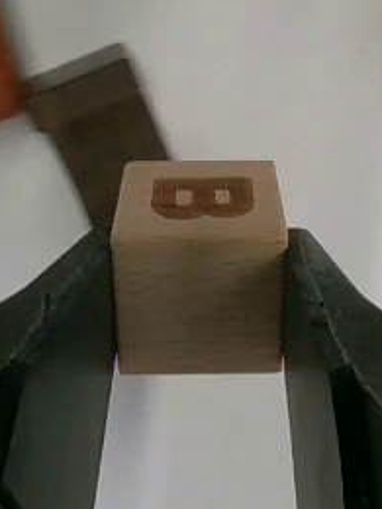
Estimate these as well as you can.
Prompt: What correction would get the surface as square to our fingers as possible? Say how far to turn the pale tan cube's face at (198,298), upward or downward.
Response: turn it 26° down

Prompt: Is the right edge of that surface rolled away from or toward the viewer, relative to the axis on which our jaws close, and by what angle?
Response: 3° away

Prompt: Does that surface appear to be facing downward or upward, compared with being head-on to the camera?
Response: down

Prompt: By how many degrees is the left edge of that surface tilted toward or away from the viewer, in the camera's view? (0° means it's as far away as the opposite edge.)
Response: 1° toward

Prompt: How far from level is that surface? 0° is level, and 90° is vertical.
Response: 12°

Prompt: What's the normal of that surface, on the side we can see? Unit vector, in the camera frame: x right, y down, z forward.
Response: (0.00, 0.53, -0.85)

